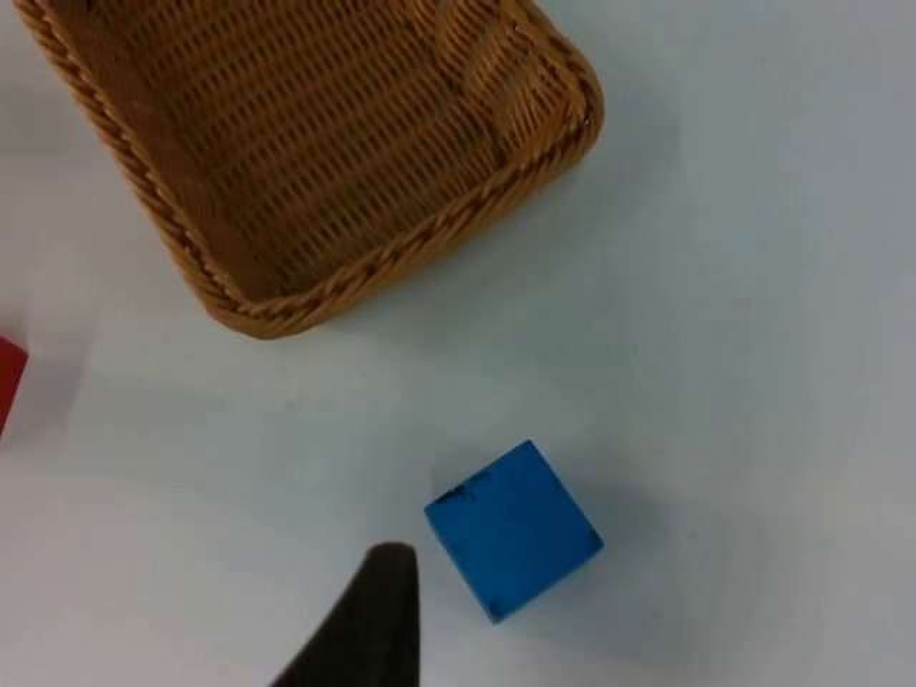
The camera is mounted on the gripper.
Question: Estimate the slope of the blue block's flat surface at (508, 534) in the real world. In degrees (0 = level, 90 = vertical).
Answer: 0°

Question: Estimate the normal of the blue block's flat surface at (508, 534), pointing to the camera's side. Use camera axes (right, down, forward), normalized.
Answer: x=-0.03, y=-0.33, z=-0.94

